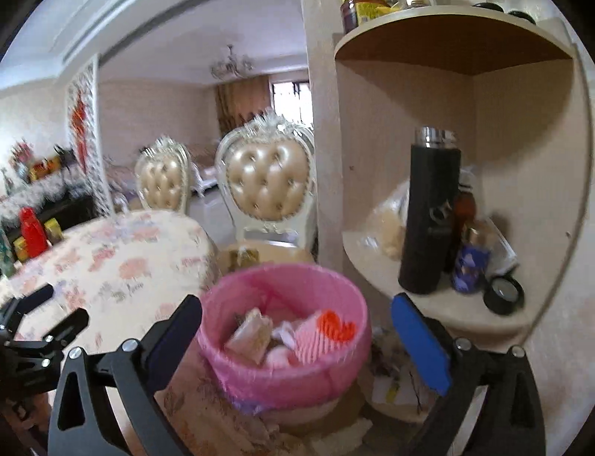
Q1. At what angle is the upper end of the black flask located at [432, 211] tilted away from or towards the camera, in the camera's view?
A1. towards by 20 degrees

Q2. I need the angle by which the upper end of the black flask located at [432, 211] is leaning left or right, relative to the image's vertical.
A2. right by 7 degrees

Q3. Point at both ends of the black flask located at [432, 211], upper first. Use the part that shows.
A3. [436, 127] and [416, 294]

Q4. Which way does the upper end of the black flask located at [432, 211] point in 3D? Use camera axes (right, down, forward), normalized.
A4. (-0.09, -0.92, -0.39)

